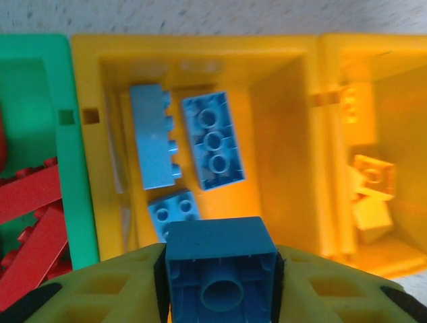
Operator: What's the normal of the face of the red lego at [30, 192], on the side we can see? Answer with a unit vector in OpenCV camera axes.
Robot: (0.22, 0.02, -0.98)
